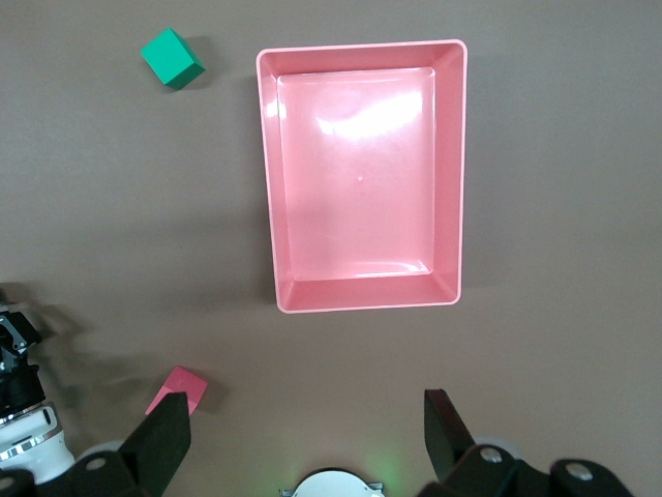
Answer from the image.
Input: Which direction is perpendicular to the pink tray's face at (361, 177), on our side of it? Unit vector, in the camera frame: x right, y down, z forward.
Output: [-0.01, 0.26, -0.97]
